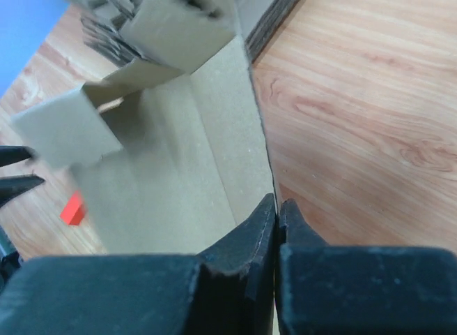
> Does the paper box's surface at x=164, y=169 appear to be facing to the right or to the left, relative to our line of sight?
to the left
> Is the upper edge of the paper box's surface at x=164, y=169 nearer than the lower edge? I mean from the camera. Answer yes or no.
yes
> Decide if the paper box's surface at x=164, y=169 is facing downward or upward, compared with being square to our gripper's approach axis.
upward
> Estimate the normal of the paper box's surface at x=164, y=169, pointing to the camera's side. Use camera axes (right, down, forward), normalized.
(-0.44, 0.36, -0.82)
